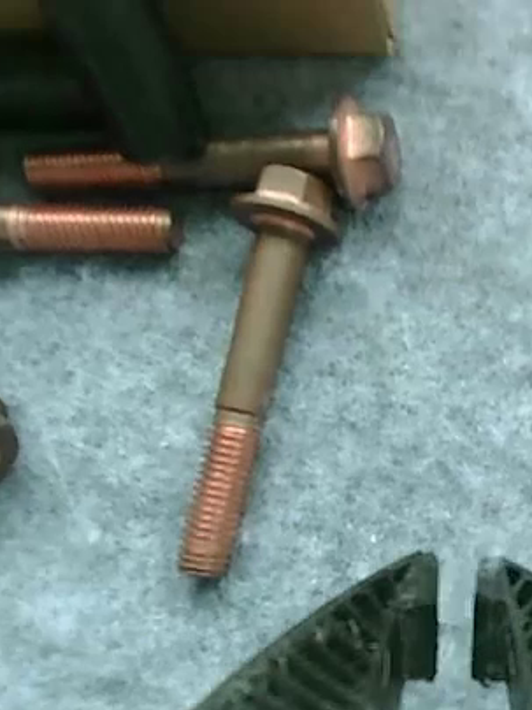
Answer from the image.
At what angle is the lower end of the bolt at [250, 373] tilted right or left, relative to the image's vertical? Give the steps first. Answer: Ends: lower [201, 578]; upper [298, 170]
Result: Left by 13 degrees
